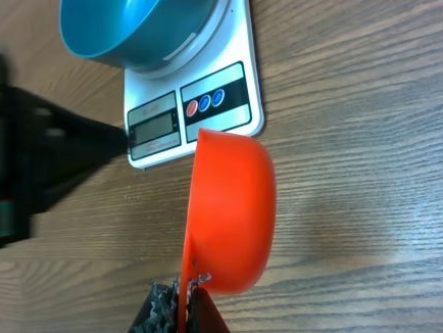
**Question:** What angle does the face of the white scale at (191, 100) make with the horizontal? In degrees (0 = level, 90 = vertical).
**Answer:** 6 deg

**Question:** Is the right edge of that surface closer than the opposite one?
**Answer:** yes

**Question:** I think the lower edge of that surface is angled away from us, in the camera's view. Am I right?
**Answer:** no

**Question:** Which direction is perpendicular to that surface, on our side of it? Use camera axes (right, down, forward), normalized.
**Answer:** [-0.52, -0.11, -0.85]

